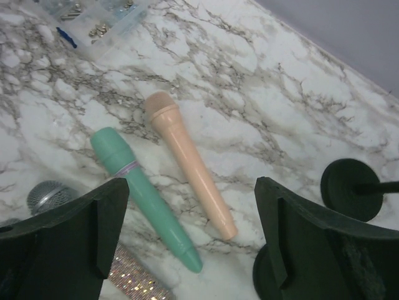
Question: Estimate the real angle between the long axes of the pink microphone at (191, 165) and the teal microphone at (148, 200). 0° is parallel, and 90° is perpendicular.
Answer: 5°

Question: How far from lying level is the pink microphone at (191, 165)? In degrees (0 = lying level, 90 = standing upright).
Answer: 8°

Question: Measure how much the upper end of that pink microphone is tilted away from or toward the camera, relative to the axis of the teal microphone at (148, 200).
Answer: 2° toward the camera

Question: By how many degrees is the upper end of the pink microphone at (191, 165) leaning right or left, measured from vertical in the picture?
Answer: 29° left

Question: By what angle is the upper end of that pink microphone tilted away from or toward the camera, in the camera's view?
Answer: 5° toward the camera

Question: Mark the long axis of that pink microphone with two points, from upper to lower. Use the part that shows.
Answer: (151, 94) and (232, 237)

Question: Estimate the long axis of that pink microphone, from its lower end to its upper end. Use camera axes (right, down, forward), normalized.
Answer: (-0.49, -0.87, -0.04)

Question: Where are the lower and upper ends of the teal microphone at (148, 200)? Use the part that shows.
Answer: (198, 272) and (100, 129)

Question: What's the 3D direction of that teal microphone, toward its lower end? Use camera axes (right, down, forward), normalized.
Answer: (0.56, 0.83, 0.00)

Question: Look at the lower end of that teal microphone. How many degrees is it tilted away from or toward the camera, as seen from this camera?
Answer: 4° away from the camera

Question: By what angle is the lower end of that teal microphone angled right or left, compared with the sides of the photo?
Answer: 35° right

